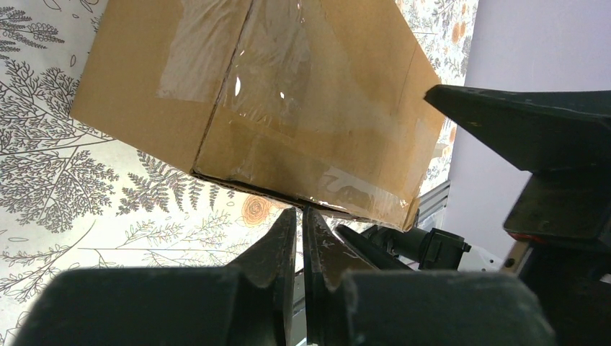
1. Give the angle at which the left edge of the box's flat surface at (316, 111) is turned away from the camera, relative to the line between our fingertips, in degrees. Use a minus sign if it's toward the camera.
-47
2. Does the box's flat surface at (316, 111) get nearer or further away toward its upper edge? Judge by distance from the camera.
nearer
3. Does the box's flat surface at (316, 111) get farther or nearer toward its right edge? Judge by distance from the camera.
farther
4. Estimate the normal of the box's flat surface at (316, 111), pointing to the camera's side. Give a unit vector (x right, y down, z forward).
x=0.72, y=0.24, z=-0.65
